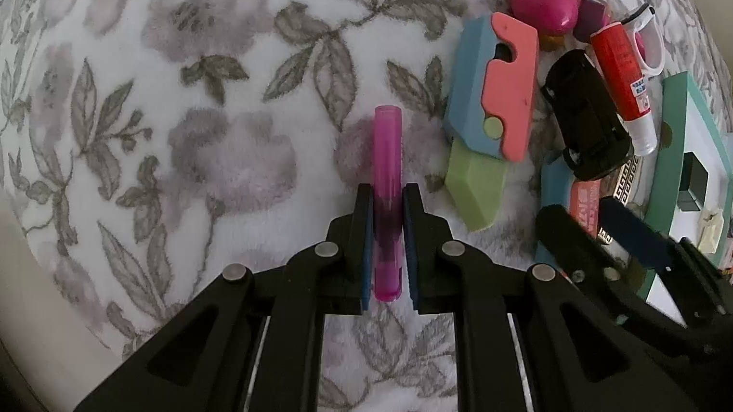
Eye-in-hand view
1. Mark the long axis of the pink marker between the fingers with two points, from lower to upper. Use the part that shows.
(387, 301) and (387, 106)
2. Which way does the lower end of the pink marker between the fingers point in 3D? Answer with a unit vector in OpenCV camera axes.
x=0.00, y=0.99, z=0.17
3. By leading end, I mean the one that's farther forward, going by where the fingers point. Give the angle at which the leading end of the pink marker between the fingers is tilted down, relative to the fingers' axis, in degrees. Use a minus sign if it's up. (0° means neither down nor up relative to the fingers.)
-67
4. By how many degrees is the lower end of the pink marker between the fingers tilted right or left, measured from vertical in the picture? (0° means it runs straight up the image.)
0 deg
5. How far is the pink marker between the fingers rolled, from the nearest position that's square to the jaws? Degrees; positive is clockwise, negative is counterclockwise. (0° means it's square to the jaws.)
0
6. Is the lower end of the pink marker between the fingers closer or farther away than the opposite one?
farther away
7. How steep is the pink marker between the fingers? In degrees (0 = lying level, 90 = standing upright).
2 deg
